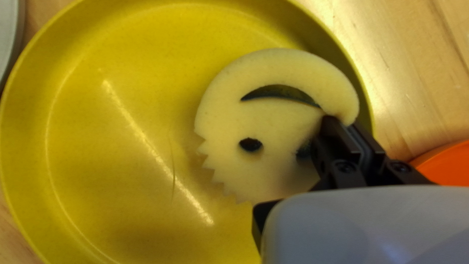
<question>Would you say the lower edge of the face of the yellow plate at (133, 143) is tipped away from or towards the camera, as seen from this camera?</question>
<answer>away</answer>
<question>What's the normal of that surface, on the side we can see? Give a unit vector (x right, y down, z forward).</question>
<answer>[0.10, 0.18, -0.98]</answer>
